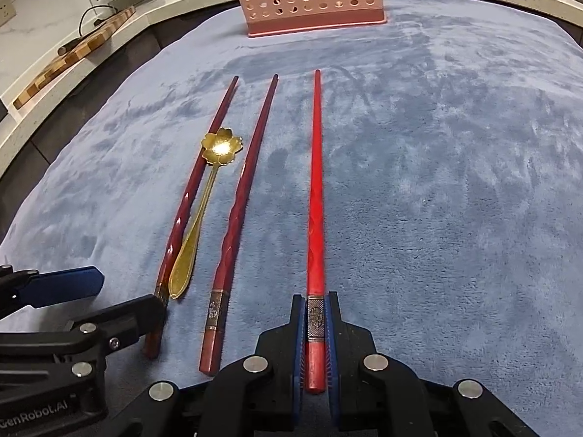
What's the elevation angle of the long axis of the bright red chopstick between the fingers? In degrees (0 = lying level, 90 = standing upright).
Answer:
3 degrees.
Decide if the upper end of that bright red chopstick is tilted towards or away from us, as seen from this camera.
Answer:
Away.
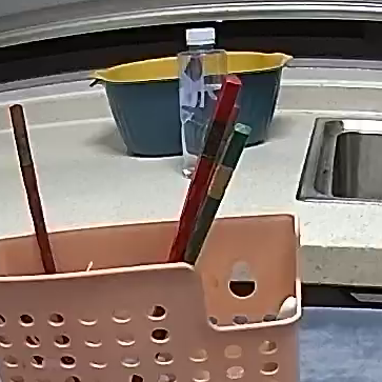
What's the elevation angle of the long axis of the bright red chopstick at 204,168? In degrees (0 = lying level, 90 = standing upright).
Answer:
67 degrees.
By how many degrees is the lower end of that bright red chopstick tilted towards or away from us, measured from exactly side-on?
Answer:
21 degrees away.
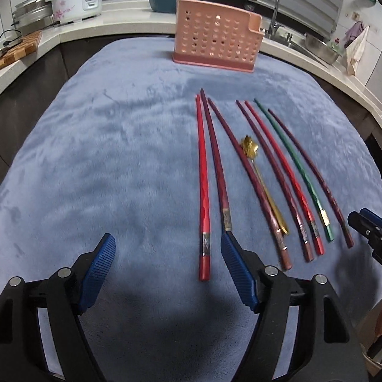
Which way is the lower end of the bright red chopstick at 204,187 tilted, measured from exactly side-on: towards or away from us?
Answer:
Towards.
